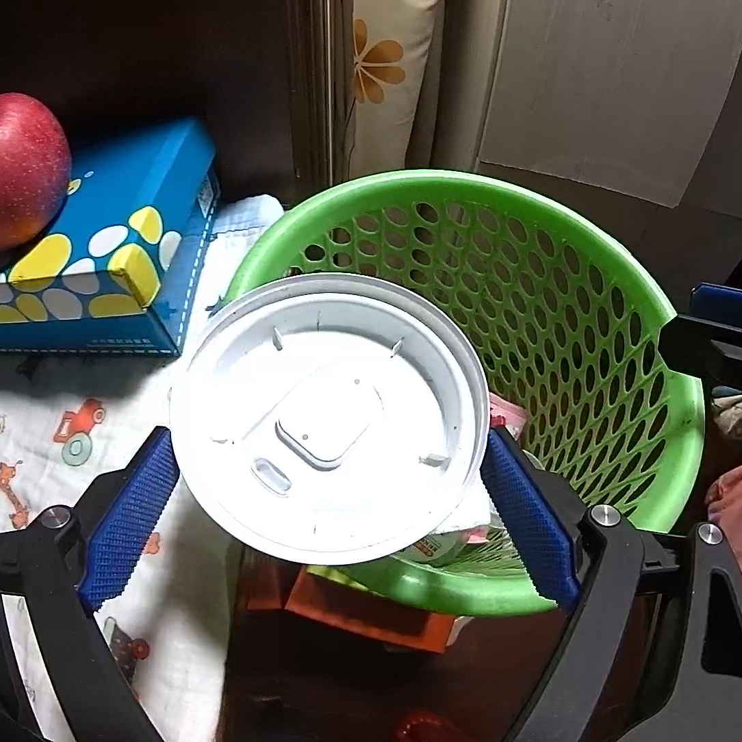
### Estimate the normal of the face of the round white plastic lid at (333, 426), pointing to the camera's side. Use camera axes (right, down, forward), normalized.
[0.08, -0.46, -0.89]

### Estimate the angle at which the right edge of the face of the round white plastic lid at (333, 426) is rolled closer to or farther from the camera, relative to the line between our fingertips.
1° closer

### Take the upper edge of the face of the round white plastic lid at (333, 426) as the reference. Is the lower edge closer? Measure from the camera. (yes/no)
yes

